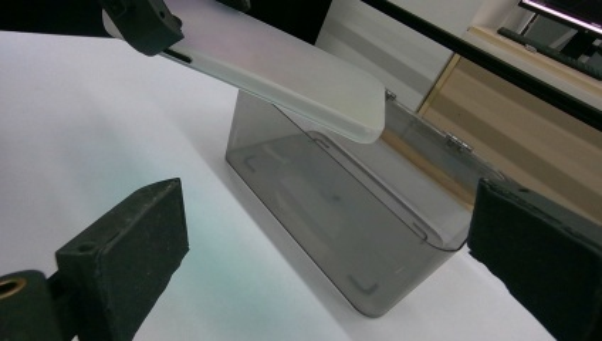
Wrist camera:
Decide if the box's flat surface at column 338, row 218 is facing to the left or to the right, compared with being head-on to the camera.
Left.
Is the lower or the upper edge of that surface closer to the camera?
Upper.
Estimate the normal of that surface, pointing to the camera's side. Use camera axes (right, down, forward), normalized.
x=-0.69, y=0.27, z=-0.67
